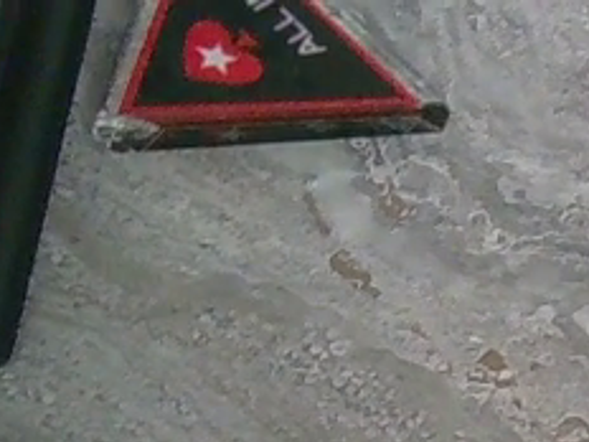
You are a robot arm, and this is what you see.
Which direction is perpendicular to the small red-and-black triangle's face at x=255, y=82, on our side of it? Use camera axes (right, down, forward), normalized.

(0.10, -0.54, -0.84)

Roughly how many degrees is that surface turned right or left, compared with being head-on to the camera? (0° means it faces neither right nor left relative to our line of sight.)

7 deg right

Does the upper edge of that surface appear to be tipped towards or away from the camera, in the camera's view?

Away

